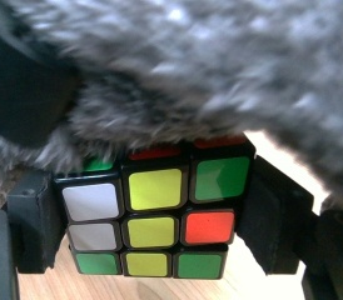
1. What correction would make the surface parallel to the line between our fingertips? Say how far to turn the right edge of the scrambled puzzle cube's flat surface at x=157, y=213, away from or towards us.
turn it away from us by 1°
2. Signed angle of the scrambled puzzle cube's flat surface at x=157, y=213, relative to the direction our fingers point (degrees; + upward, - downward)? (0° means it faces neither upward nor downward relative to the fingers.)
-7
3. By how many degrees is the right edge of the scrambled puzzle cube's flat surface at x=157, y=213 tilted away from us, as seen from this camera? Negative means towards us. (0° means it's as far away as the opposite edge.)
6
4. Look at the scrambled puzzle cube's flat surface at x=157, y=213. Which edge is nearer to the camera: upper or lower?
upper
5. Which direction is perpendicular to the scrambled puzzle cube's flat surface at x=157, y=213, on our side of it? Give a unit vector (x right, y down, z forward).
[0.14, 0.43, -0.89]
